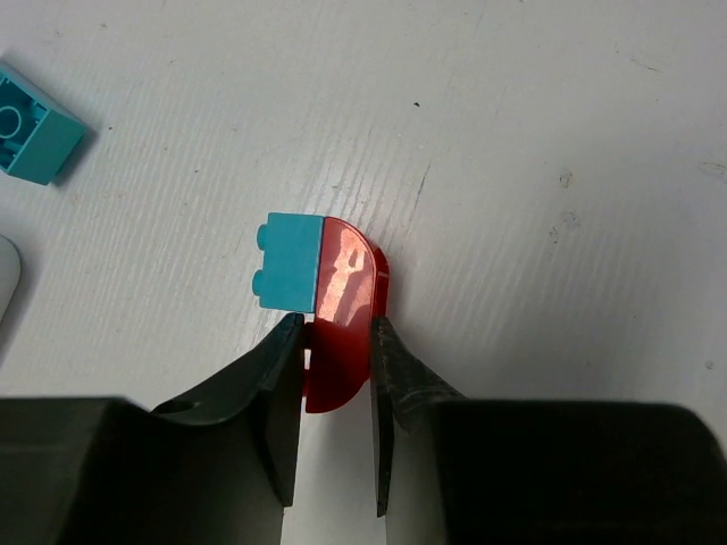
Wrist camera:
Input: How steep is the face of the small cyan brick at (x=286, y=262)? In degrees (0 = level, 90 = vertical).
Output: 5 degrees
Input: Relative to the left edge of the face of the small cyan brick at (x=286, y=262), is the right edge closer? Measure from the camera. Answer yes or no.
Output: yes
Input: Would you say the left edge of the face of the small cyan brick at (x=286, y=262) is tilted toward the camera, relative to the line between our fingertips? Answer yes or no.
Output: no
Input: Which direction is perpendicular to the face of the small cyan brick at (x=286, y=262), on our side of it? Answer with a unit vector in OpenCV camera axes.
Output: x=-0.20, y=0.00, z=-0.98
